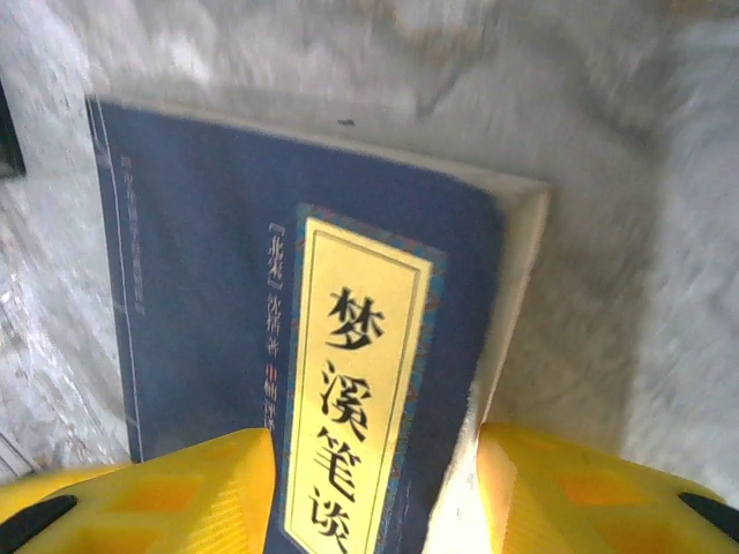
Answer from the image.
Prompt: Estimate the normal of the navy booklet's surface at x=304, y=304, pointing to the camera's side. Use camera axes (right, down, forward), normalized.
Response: [-0.60, 0.23, -0.77]

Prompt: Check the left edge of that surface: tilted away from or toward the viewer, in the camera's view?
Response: Away

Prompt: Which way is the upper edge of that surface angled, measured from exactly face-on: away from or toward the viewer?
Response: Toward

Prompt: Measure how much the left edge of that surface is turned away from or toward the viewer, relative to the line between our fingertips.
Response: Away by 37°

